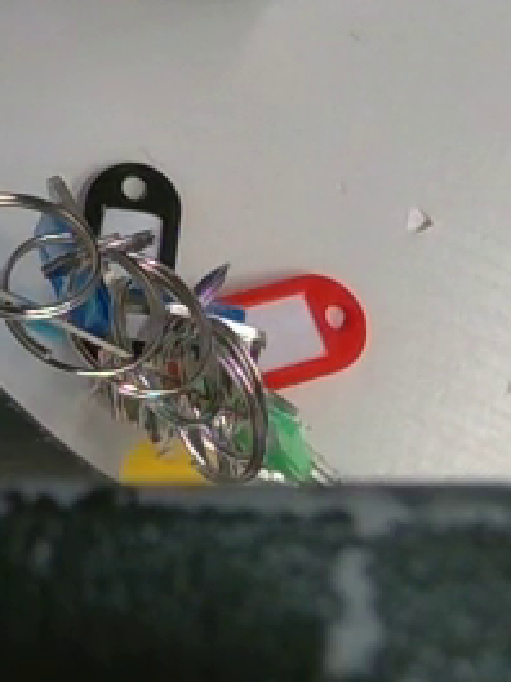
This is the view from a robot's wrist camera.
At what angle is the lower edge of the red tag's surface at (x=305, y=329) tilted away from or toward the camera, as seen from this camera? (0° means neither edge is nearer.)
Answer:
7° toward the camera
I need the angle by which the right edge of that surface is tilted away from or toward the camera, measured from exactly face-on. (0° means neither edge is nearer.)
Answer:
17° away from the camera
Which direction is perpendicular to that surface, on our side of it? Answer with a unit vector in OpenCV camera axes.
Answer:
(0.25, -0.11, -0.96)
